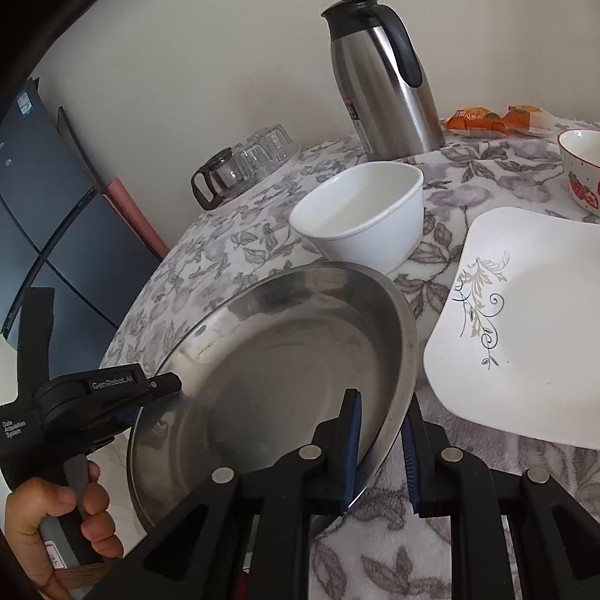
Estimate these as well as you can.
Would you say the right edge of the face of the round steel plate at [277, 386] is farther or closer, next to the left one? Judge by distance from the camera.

Closer

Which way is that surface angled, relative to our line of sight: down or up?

Up

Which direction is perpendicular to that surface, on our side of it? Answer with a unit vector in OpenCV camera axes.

[-0.52, -0.63, -0.58]

